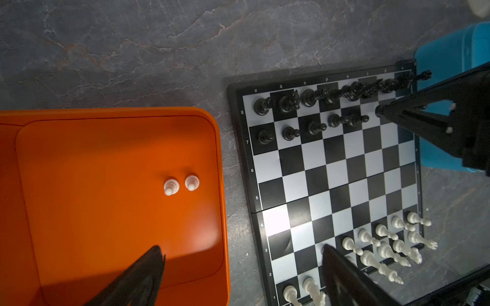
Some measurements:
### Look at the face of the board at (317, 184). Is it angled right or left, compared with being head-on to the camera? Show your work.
Normal (right, down, forward): [0.25, 0.07, -0.97]
Result: Right

